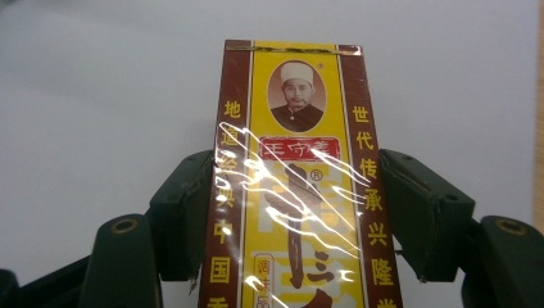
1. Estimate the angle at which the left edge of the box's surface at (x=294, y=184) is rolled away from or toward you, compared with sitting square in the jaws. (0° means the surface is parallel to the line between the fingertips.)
Toward by 2 degrees.
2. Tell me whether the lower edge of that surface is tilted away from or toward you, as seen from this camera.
Toward.
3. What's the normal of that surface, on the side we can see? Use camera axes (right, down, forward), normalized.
x=0.04, y=-0.40, z=-0.91
